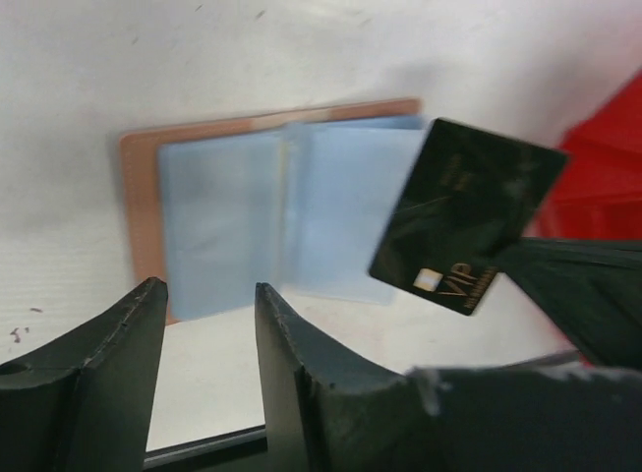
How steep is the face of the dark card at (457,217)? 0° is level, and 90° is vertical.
44 degrees
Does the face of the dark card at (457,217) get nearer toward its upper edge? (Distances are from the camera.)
yes
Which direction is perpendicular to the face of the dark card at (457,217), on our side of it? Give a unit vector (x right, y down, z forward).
[-0.14, 0.36, -0.92]
